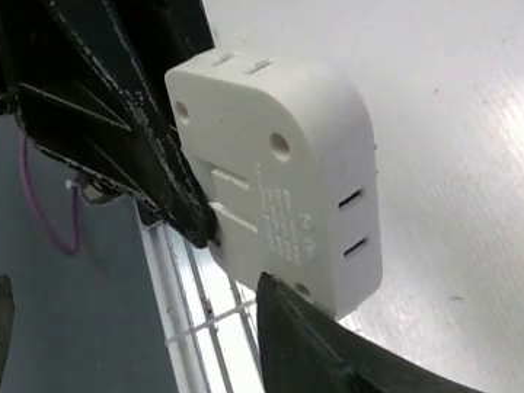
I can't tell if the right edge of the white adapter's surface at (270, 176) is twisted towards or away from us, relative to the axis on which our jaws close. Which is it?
towards us
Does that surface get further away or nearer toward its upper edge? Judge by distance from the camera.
nearer
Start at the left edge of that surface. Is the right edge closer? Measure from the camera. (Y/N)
Y
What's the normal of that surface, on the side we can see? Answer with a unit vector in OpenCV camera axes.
x=-0.71, y=0.47, z=-0.53
